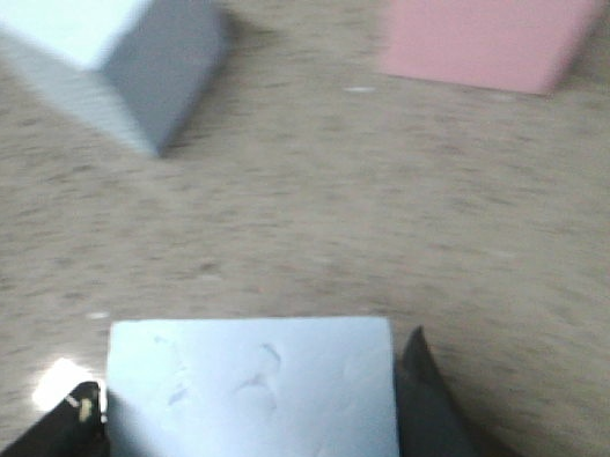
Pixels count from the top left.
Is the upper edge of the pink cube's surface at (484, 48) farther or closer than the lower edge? Closer
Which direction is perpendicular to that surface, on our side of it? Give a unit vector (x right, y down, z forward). [-0.22, 0.91, -0.34]
